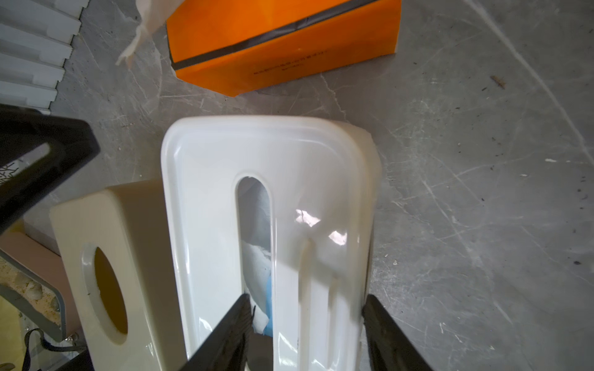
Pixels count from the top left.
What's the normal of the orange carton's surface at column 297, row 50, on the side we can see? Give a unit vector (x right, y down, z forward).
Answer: x=0.13, y=0.98, z=0.12
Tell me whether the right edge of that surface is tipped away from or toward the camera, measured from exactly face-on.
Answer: Away from the camera.
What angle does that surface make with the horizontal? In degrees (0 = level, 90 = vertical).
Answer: 88°.
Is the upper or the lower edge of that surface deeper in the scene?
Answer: The lower edge.
